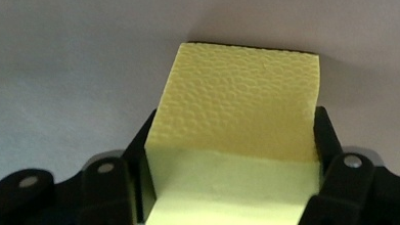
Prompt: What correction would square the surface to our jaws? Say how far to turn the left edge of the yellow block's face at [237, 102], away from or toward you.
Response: Turn it 6° away from me

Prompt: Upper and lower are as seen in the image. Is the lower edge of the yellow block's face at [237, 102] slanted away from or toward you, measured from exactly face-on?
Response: Toward me

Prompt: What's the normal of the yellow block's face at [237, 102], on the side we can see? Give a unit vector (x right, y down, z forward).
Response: (0.01, -0.72, -0.70)

